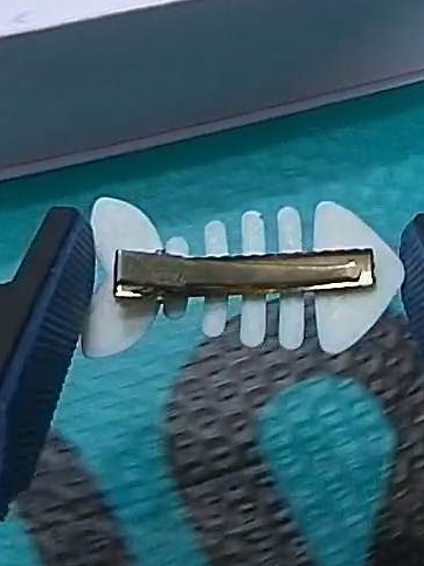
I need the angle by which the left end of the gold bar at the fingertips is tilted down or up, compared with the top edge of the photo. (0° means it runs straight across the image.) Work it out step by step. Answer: Ends: left (113,276); right (373,269)
Result: Down by 2 deg.
